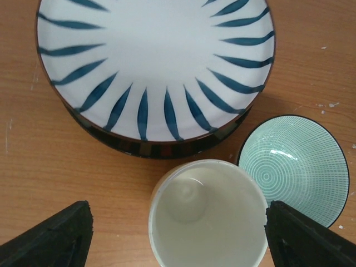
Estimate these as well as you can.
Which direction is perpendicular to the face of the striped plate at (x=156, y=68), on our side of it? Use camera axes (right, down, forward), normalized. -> (0.10, -0.20, -0.97)
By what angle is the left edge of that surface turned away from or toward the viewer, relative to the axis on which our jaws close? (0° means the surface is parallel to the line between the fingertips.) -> 6° toward
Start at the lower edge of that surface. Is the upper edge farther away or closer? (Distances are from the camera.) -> Farther away
